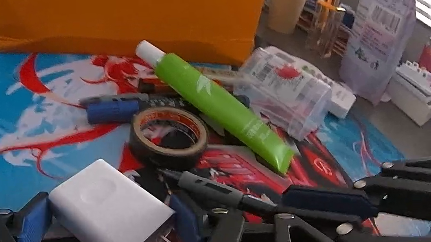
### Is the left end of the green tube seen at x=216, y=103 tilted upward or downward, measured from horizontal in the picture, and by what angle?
38° upward.

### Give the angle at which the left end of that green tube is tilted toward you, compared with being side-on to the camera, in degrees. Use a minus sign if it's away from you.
-10

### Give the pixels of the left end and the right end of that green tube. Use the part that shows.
x=137, y=46 and x=292, y=165

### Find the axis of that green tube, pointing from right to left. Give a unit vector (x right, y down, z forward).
(-0.78, -0.61, 0.12)

